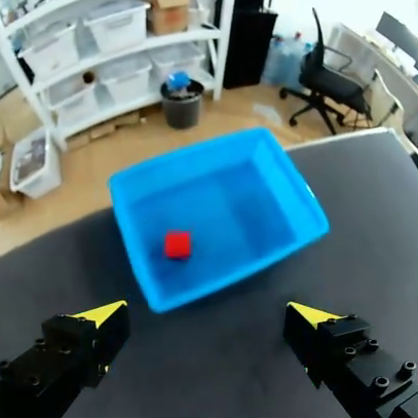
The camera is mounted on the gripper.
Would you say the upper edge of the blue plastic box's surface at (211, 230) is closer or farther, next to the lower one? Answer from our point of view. farther
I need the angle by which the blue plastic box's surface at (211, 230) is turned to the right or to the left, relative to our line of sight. right by 6°
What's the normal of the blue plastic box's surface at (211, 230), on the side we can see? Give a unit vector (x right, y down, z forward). (0.09, -0.35, -0.93)
